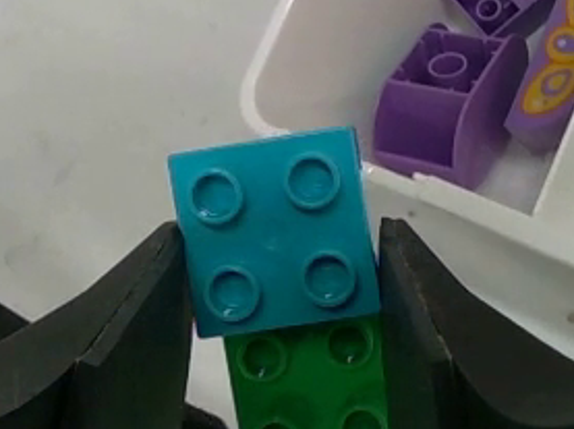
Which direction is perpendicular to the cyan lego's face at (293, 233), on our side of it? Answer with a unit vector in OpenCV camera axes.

x=-0.04, y=0.14, z=-0.99

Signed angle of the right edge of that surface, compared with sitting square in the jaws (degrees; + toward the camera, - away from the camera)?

0

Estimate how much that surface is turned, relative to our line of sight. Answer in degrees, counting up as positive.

-9

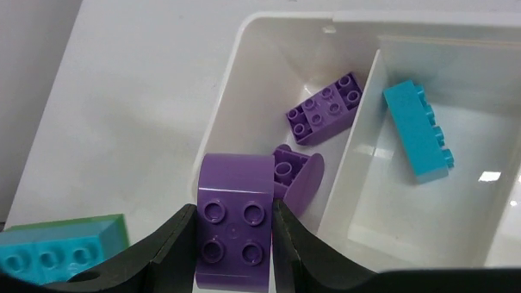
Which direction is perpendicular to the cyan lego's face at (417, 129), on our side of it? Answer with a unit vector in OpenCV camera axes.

x=-0.45, y=-0.23, z=-0.86

